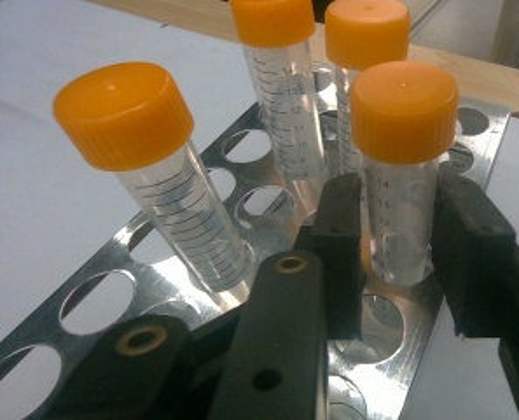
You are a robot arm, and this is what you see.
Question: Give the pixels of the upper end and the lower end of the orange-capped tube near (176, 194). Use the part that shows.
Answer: (94, 70) and (246, 298)

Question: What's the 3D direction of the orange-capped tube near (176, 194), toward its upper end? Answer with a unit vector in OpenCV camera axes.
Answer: (-0.26, -0.63, -0.73)

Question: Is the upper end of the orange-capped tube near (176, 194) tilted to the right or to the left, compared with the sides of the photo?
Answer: left

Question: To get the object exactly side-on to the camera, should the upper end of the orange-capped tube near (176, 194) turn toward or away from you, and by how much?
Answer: turn it 45 degrees away from me

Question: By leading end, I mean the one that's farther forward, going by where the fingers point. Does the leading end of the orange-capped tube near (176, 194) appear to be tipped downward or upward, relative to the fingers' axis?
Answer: down

